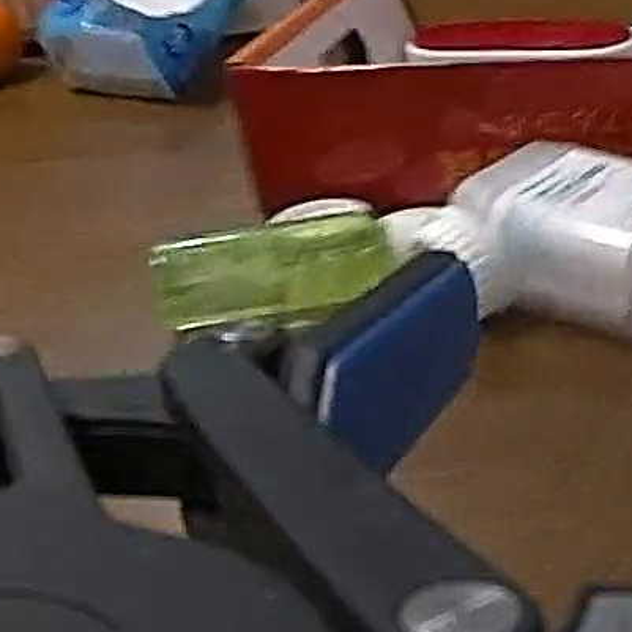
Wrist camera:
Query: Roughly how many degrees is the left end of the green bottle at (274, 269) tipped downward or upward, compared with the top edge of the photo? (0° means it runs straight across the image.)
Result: 12 degrees down
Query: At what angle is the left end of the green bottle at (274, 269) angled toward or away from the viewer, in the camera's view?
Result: 2 degrees away
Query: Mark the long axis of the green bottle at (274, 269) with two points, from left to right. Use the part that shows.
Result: (153, 295) and (396, 241)
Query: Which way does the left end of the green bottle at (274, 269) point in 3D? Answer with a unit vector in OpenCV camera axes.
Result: x=-0.97, y=0.24, z=0.01
